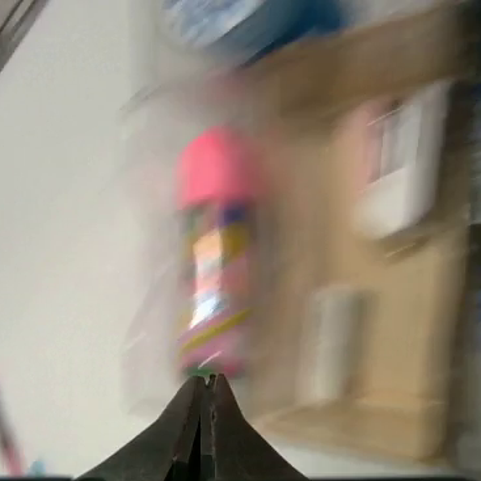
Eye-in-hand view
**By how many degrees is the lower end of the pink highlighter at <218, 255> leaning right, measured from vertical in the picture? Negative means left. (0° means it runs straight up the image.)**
-1

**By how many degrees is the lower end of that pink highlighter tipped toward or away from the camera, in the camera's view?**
toward by 6°

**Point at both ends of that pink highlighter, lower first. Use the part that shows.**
<217, 376> and <219, 127>

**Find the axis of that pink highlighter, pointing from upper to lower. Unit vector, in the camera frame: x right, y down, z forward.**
x=-0.01, y=0.99, z=-0.13

